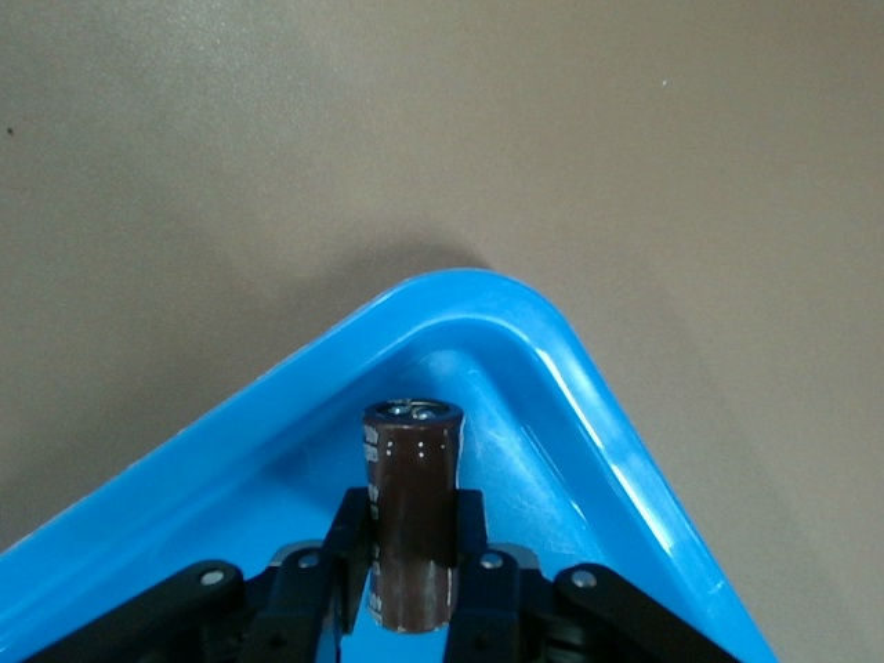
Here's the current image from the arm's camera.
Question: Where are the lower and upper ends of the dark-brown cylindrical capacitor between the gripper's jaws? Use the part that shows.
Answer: (415, 632) and (416, 399)

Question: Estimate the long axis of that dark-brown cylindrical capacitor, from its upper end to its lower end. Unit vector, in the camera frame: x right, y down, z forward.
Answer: x=-0.01, y=0.99, z=0.14

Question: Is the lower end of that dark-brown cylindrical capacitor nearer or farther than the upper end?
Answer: Farther

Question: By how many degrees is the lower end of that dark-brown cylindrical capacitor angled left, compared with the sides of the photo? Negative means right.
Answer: 0

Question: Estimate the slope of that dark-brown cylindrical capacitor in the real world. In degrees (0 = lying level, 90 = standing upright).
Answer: 3°

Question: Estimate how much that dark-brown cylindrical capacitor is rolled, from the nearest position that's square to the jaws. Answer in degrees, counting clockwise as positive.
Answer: 2

